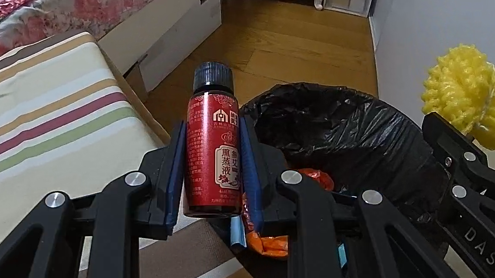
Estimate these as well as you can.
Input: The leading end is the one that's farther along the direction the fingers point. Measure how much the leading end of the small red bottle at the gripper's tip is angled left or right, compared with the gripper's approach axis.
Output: 0°
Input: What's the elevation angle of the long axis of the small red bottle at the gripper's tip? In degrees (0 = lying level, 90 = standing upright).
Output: 9°
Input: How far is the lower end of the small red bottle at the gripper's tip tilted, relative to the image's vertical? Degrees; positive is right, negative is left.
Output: 0
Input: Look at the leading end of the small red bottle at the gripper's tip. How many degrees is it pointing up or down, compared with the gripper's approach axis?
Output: 33° up
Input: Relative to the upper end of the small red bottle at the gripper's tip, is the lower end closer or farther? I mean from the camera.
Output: closer
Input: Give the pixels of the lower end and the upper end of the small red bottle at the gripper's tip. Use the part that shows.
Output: (212, 217) and (212, 62)
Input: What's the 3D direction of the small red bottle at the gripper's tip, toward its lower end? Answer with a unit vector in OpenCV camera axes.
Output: x=0.08, y=0.91, z=-0.42
